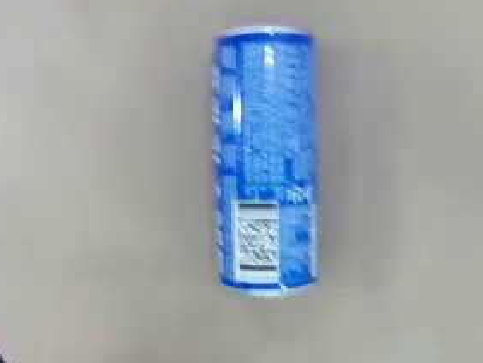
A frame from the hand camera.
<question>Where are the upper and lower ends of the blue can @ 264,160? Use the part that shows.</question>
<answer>266,26 and 266,293</answer>
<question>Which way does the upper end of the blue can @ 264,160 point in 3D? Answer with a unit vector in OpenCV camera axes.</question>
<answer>(-0.02, -1.00, -0.04)</answer>
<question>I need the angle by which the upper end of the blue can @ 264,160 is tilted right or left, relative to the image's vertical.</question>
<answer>0 degrees.</answer>
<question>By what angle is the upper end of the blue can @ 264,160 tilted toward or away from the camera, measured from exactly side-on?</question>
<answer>0 degrees.</answer>
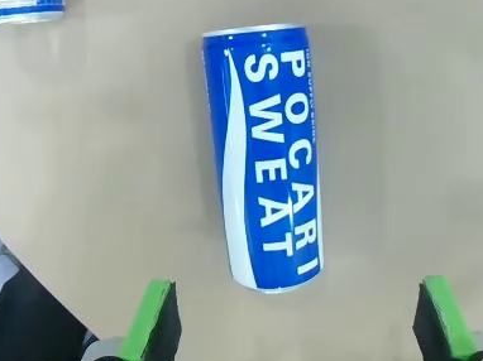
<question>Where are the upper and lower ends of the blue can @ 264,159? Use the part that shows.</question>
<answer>249,27 and 280,291</answer>
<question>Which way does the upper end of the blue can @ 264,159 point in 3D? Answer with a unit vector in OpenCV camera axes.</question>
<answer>(-0.13, -0.94, -0.31)</answer>
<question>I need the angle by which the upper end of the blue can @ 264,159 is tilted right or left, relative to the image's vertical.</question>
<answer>7 degrees left.</answer>
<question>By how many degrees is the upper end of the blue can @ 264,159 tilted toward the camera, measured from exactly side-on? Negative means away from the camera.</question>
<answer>17</answer>
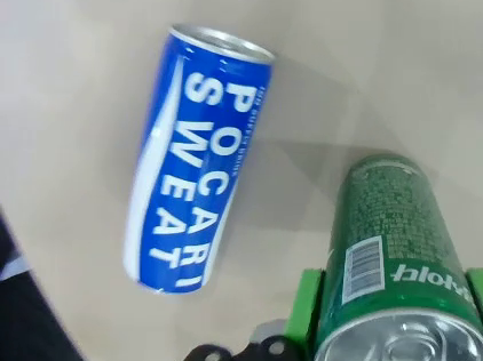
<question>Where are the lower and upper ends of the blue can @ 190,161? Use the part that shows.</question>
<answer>166,293 and 226,33</answer>
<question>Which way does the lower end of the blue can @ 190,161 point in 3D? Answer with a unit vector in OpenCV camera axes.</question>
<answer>(-0.26, 0.87, 0.43)</answer>
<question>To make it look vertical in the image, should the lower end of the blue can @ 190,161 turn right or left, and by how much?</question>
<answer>Turn it 13 degrees right.</answer>
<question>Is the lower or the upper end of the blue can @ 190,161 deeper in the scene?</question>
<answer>The lower end.</answer>
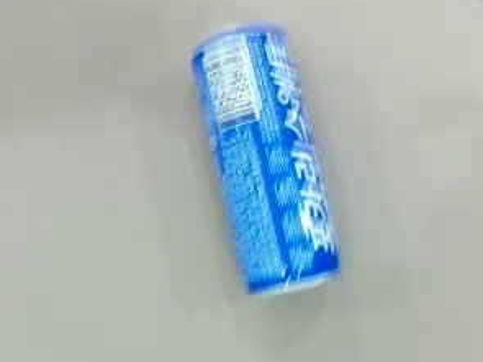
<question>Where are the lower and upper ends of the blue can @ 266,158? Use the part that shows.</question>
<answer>299,289 and 230,28</answer>
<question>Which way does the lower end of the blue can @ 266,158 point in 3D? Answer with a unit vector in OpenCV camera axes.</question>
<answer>(0.25, 0.96, -0.13)</answer>
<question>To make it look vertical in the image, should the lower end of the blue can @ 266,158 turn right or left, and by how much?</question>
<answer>Turn it 15 degrees left.</answer>
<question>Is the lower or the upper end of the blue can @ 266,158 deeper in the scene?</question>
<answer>The upper end.</answer>
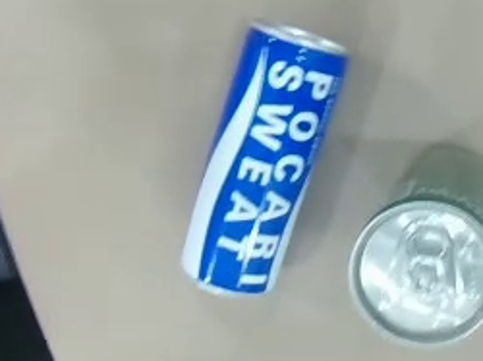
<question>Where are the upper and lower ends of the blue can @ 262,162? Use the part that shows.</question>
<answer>300,29 and 226,295</answer>
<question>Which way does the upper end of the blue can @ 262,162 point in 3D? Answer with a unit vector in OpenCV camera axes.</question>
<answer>(0.25, -0.93, -0.28)</answer>
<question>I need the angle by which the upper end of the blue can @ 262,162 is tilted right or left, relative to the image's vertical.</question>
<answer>16 degrees right.</answer>
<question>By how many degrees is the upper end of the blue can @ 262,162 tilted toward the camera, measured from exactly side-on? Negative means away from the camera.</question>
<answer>15</answer>
